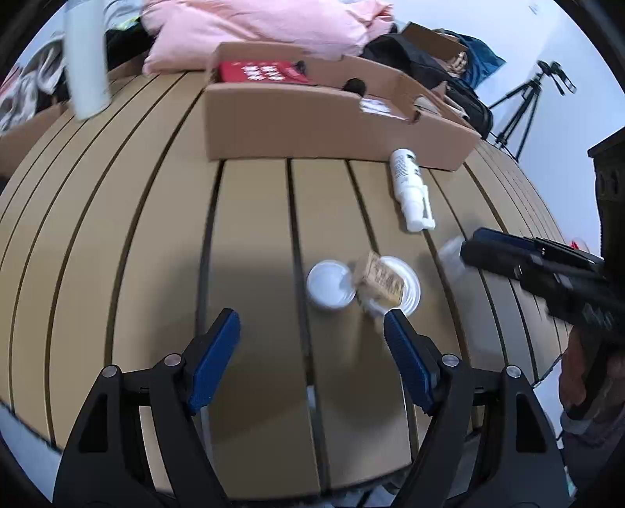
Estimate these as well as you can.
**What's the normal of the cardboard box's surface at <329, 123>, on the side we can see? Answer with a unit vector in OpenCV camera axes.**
(0.25, 0.86, -0.45)

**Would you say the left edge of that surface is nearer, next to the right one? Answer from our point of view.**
Yes

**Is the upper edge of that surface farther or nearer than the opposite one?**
Nearer

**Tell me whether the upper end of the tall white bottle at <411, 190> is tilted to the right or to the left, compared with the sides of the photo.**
To the left

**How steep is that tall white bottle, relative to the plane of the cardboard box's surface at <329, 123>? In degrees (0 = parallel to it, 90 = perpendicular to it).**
74 degrees

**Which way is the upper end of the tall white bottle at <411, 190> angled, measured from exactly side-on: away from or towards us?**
Away from us

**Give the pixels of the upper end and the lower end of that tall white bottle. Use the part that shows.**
<399, 149> and <421, 231>

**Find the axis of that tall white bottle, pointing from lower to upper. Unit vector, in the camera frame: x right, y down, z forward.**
(0.02, -0.91, 0.40)

